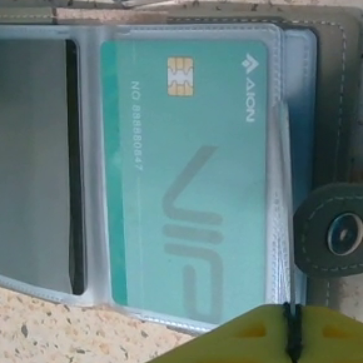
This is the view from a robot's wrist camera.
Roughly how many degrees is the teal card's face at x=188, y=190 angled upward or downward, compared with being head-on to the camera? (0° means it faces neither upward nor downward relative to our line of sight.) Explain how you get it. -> Normal (right, down, forward): [-0.52, 0.22, -0.82]
Result: 16 degrees down
